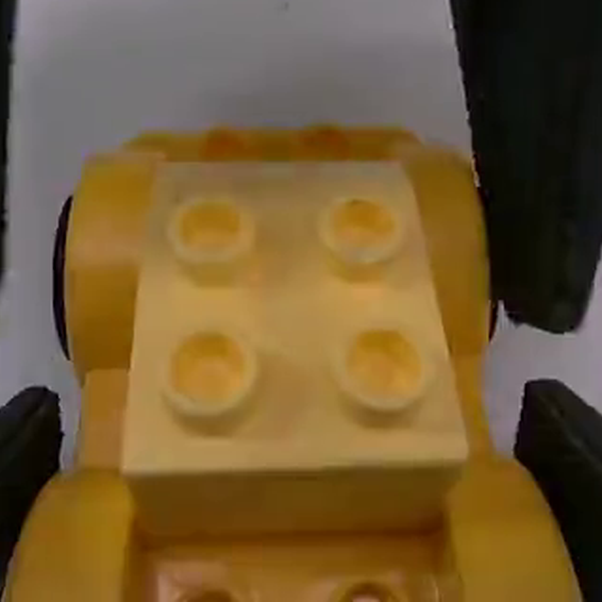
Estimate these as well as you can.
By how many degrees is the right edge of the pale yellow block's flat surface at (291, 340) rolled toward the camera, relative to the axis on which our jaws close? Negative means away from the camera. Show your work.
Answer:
Normal (right, down, forward): (0.03, -0.42, -0.91)
Line between the fingertips: (1.00, -0.01, 0.00)
Result: -2
